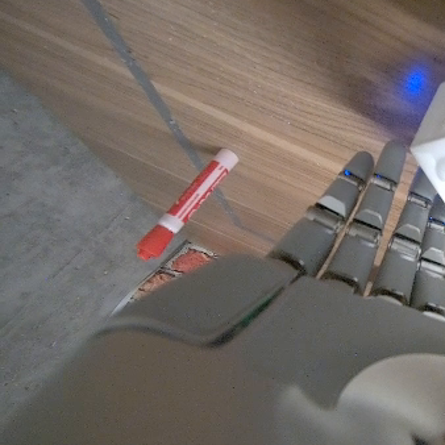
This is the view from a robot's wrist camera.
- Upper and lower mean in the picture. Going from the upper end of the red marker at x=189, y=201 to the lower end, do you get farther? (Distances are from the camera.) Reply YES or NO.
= NO
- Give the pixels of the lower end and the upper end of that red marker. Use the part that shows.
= x=140, y=258 and x=232, y=152
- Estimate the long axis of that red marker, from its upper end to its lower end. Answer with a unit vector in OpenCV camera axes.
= [-0.54, 0.80, -0.27]
